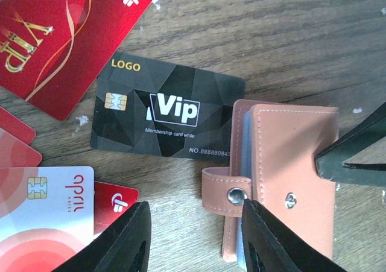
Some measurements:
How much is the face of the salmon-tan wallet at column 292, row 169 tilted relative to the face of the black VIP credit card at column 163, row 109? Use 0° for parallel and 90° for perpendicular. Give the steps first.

Normal (right, down, forward): [0.40, 0.05, -0.92]
Other normal: [0.27, 0.09, -0.96]
Result: 8 degrees

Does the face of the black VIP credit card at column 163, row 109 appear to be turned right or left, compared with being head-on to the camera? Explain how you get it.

Normal (right, down, forward): [0.27, 0.09, -0.96]
Result: Right

